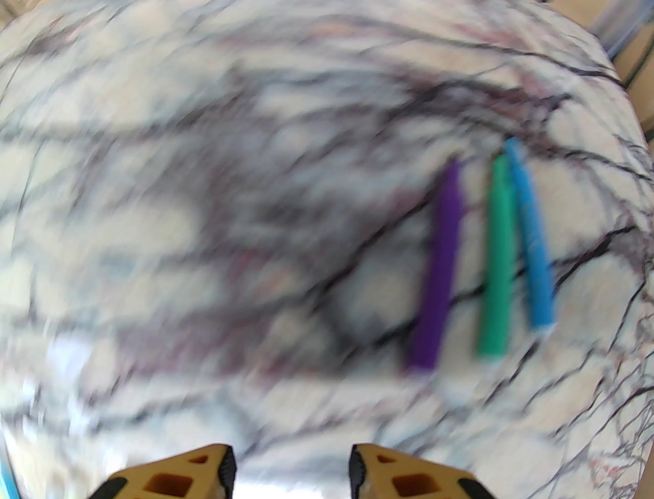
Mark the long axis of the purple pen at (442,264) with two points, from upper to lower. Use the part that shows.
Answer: (452,158) and (421,370)
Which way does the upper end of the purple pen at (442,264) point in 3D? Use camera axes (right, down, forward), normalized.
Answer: [0.22, -0.94, 0.24]
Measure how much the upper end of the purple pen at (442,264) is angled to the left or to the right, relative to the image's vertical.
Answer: 8 degrees to the right
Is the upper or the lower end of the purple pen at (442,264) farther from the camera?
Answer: The upper end
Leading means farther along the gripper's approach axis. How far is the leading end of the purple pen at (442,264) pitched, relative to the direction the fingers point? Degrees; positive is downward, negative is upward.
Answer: -52
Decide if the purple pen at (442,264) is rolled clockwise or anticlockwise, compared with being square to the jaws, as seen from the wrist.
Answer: Clockwise
